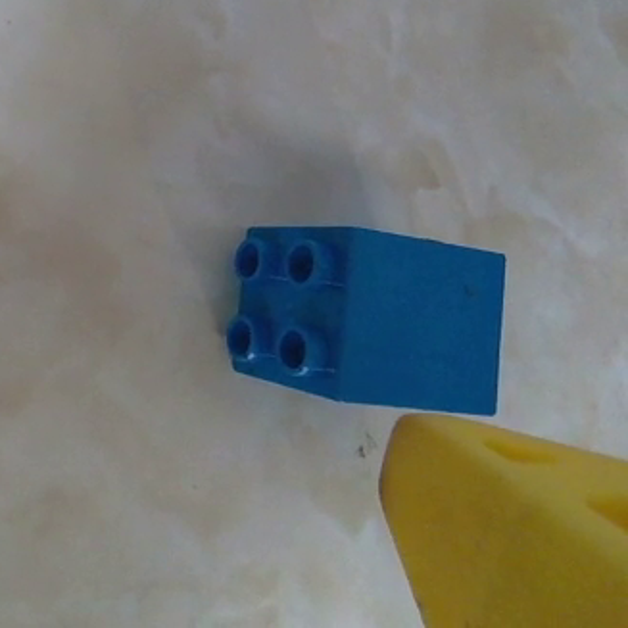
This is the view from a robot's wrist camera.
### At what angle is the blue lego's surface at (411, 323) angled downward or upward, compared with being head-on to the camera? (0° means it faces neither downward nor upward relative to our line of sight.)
7 degrees downward

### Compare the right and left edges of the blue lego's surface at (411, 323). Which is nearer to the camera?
the left edge

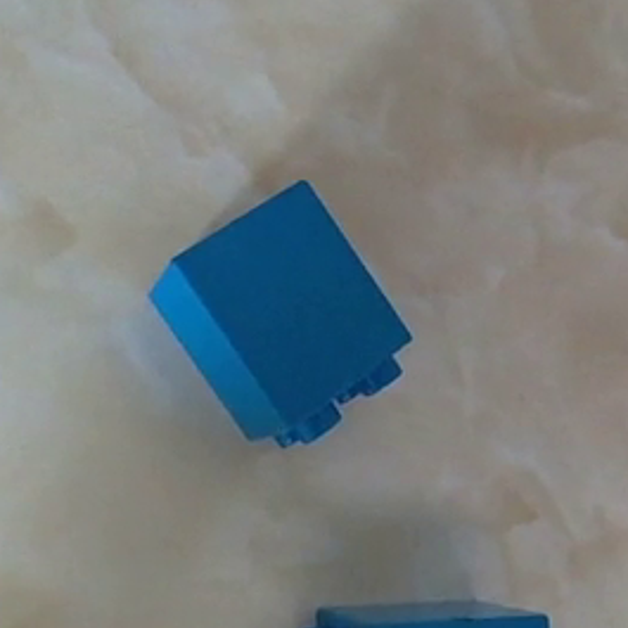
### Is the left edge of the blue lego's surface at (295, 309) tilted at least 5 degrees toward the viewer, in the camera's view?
yes

